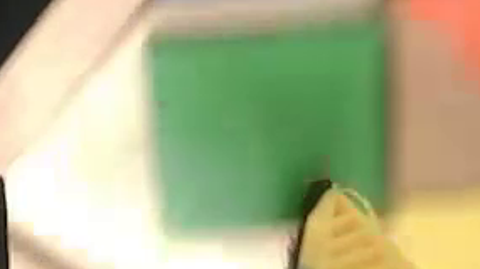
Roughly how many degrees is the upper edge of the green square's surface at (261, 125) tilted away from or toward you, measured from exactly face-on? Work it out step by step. Normal (right, down, forward): [0.19, 0.41, -0.89]
Result: 24° toward me
